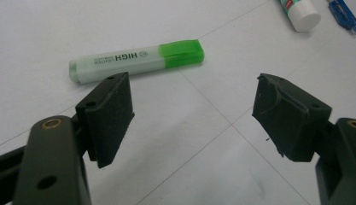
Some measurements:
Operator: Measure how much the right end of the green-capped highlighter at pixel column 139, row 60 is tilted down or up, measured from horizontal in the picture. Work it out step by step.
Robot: Ends: right column 203, row 51; left column 68, row 72
Result: 9 degrees up.
